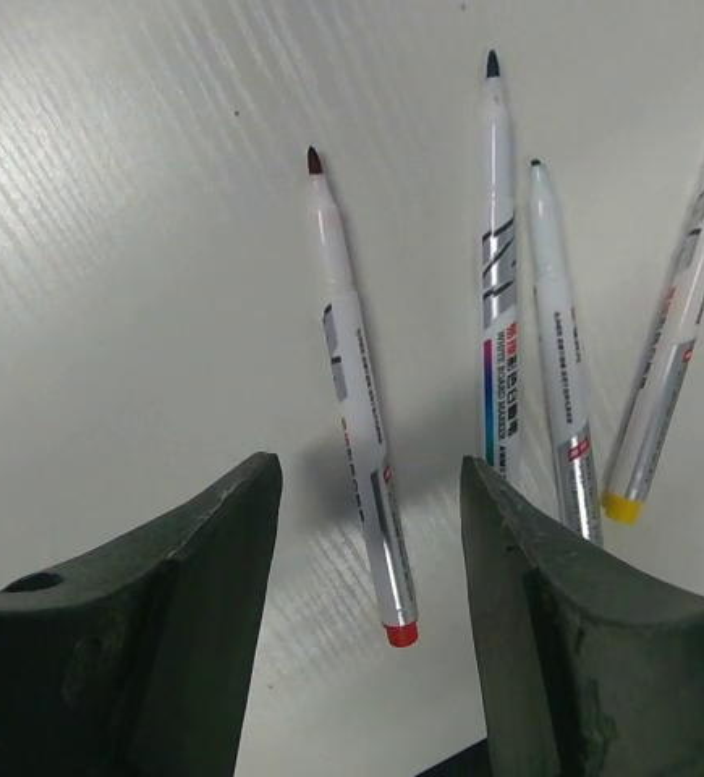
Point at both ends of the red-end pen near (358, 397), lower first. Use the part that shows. (403, 647) and (314, 145)
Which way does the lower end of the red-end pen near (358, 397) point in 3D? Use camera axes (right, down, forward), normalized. (0.17, 0.97, 0.18)
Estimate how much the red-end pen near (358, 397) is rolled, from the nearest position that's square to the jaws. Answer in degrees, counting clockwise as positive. -11
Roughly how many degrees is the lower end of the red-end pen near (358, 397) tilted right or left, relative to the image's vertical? right by 10°
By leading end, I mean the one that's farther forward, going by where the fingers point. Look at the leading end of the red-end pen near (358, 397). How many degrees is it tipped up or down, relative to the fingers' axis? up by 52°
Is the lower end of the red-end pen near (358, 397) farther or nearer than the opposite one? farther
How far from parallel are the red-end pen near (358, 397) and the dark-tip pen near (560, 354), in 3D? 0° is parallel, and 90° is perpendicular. 1°
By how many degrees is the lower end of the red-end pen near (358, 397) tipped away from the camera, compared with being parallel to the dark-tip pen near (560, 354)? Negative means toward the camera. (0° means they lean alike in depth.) 1
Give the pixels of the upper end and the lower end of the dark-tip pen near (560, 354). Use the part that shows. (536, 160) and (583, 545)
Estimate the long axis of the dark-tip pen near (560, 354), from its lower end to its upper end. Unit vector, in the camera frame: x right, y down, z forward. (-0.17, -0.97, -0.15)
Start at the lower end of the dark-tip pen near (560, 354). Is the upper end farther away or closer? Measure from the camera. closer
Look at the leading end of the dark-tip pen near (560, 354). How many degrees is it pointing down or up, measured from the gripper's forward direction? up by 50°
